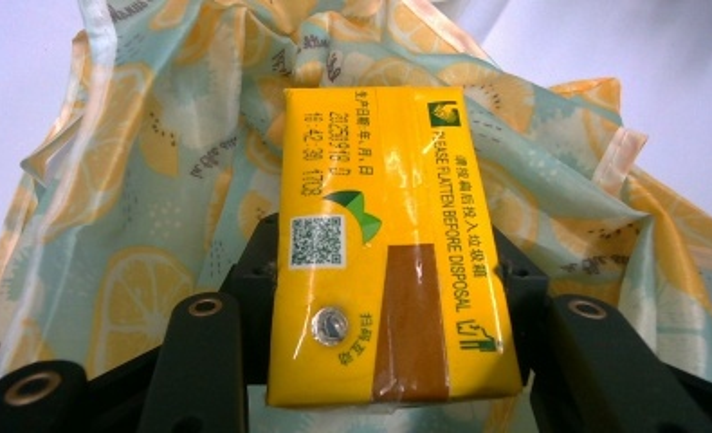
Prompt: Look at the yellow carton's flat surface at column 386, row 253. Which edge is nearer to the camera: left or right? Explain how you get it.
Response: Normal (right, down, forward): [0.08, -0.40, -0.91]
Result: The left edge

